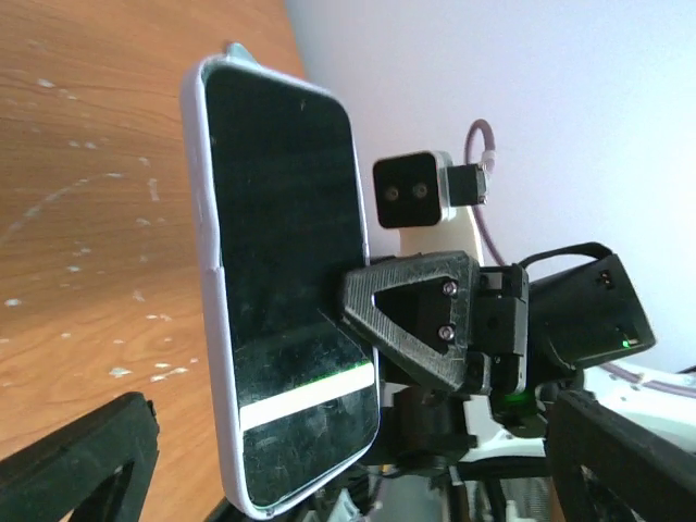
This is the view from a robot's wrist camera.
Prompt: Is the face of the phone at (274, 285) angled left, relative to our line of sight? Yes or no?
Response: No.

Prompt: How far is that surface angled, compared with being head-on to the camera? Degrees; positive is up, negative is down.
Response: 2

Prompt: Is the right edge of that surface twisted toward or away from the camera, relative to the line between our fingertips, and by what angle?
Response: Away by 48°.

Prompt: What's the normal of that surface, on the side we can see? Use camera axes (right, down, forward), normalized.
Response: (0.74, -0.07, -0.67)

